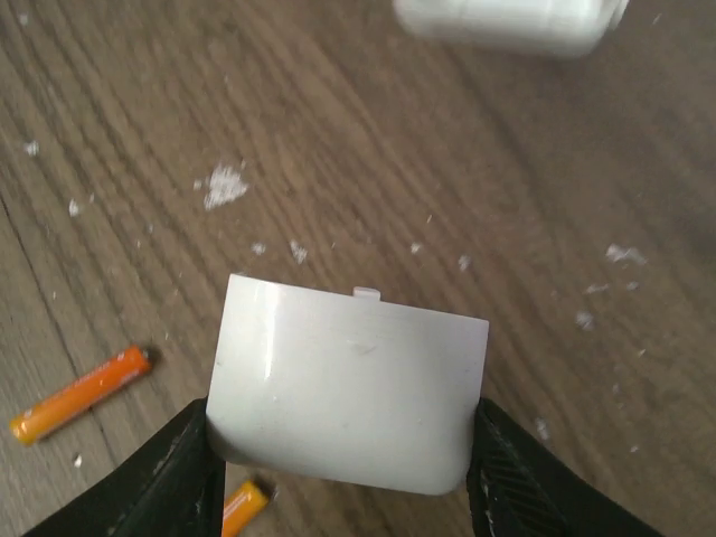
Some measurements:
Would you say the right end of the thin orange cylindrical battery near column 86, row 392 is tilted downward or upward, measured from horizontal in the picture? Up.
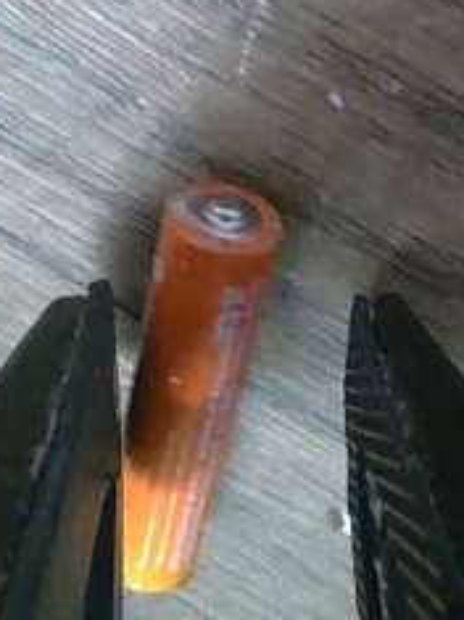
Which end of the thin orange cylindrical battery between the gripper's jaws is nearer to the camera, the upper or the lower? Upper.
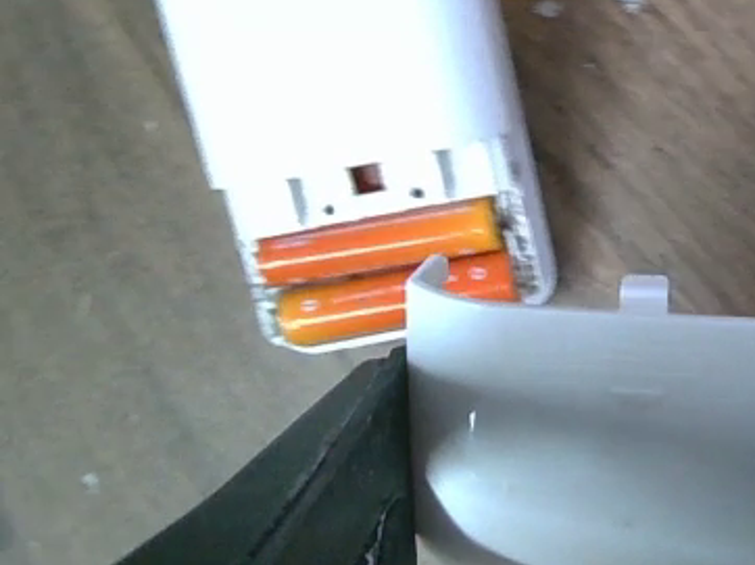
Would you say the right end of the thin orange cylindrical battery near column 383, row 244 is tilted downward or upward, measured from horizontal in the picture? Up.
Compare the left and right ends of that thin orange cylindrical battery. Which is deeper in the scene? Left.
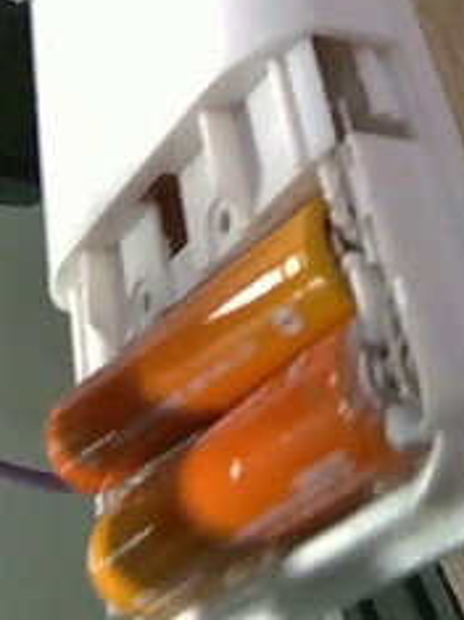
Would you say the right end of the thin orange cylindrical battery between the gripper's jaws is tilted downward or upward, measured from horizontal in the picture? Up.
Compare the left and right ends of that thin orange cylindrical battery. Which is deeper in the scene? Left.
